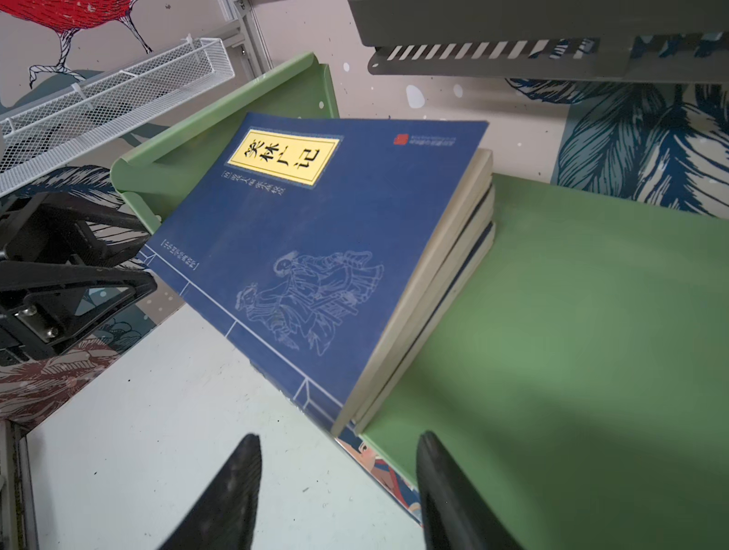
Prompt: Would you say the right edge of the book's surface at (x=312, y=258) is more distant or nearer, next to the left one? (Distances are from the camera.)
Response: Nearer

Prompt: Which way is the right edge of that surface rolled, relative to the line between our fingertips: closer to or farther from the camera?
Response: Closer to the camera

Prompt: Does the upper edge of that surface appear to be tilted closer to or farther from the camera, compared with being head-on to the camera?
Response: Farther from the camera

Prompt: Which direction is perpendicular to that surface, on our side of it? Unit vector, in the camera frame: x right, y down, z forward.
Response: x=-0.36, y=-0.43, z=-0.83

